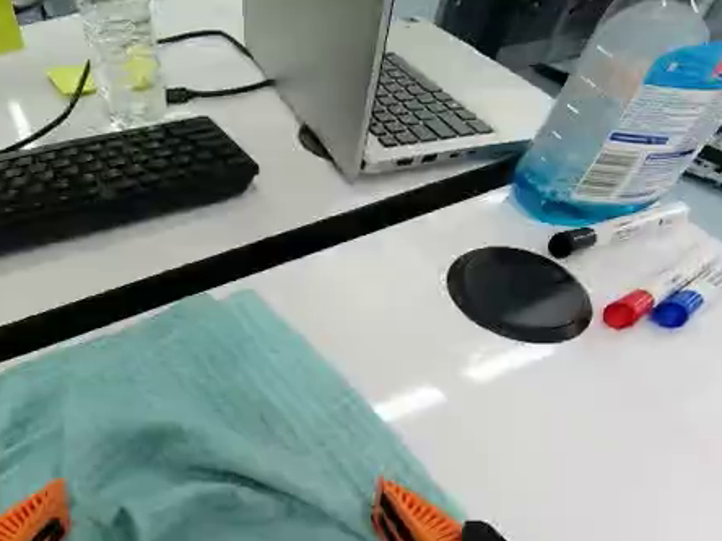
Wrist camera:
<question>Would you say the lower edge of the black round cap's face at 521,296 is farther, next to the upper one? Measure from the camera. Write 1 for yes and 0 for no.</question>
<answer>0</answer>
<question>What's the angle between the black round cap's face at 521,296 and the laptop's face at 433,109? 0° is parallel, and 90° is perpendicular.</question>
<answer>2°.</answer>
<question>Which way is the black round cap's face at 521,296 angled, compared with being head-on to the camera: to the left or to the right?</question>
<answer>Right.</answer>
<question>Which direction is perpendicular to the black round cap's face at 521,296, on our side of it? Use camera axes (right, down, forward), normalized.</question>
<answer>x=0.21, y=-0.74, z=-0.64</answer>
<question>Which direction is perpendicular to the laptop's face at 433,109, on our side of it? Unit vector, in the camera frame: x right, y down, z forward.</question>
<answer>x=0.24, y=-0.75, z=-0.62</answer>
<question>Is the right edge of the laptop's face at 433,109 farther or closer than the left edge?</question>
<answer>Farther.</answer>
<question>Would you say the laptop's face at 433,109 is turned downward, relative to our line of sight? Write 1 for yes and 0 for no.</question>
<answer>0</answer>
